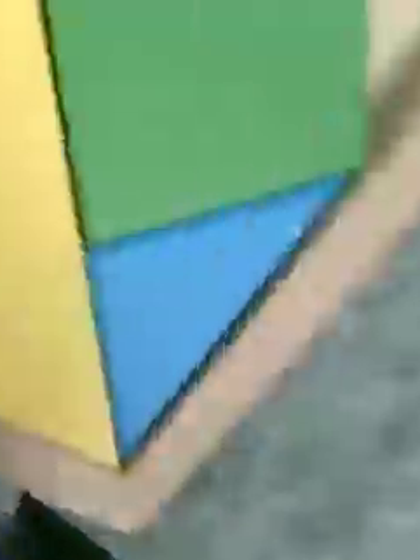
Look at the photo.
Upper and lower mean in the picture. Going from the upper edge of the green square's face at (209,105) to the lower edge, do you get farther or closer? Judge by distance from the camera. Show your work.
Normal (right, down, forward): (0.40, 0.37, -0.84)
Result: farther

